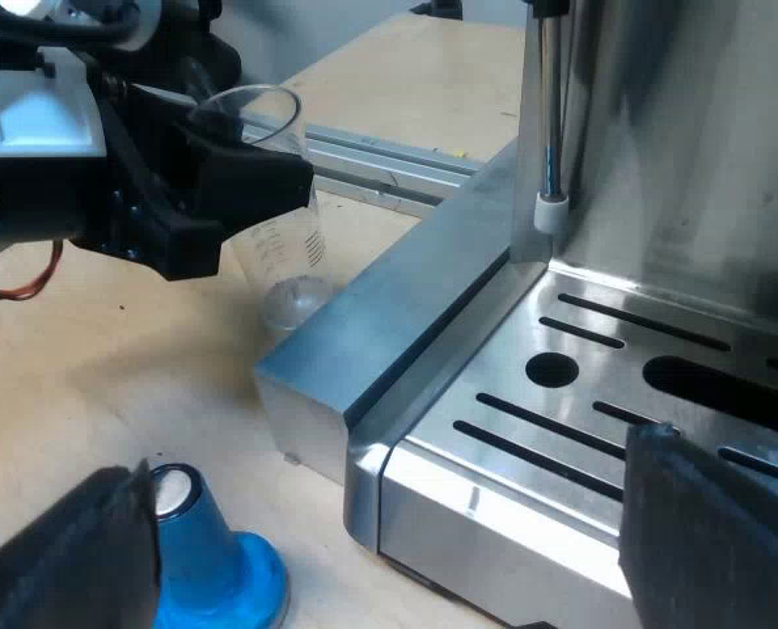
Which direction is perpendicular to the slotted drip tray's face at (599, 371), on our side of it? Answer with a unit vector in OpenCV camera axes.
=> x=-0.13, y=-0.77, z=-0.63
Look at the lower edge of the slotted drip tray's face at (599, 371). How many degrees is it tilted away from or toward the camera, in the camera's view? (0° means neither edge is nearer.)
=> toward the camera by 46°
